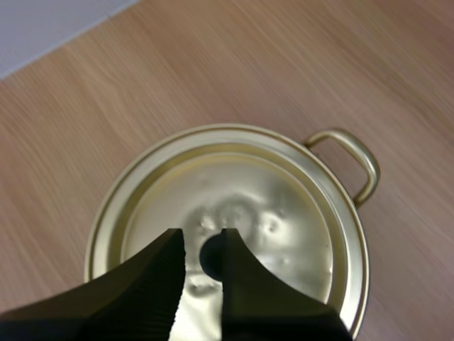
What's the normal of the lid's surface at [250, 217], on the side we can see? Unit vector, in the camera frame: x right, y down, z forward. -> x=-0.07, y=-0.29, z=-0.96
